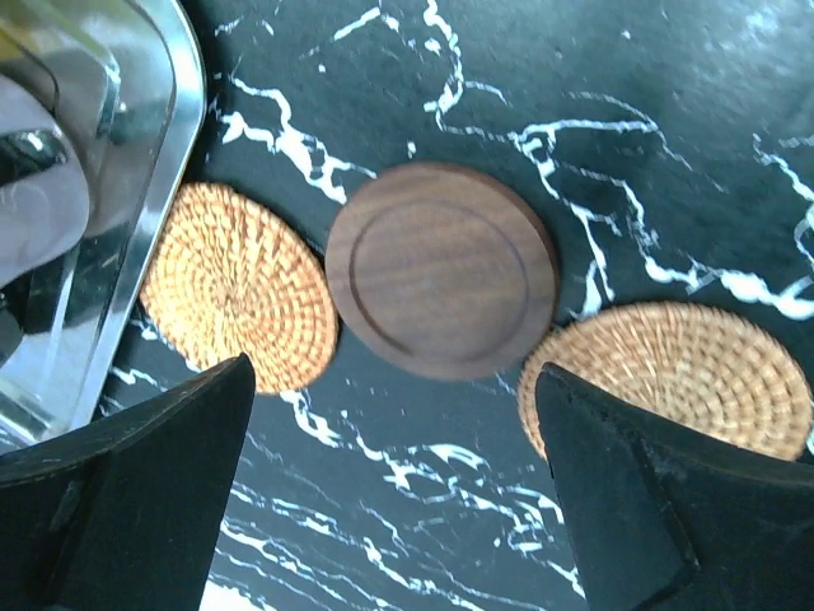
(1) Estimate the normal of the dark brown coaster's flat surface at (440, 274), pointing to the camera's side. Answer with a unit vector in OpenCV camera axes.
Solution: [-0.30, 0.50, -0.81]
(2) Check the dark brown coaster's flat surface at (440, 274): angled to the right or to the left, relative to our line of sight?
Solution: Left
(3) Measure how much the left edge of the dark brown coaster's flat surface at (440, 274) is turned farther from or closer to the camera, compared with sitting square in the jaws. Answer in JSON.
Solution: {"direction": "farther", "degrees": 18}
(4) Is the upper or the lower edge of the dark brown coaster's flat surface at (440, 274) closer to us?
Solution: Upper
